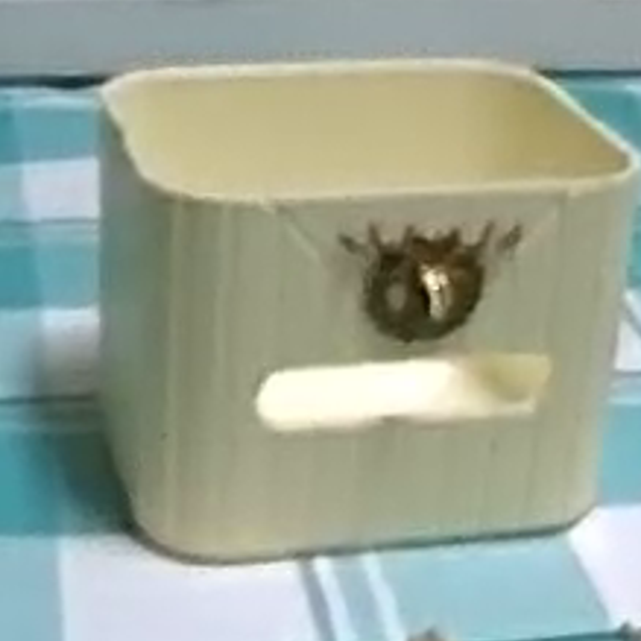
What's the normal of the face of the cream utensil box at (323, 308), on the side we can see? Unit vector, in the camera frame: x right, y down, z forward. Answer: x=0.26, y=0.42, z=-0.87
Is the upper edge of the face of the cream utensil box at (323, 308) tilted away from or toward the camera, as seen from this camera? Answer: toward the camera
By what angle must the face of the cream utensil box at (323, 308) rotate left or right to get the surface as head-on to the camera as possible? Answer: turn it left by 17 deg
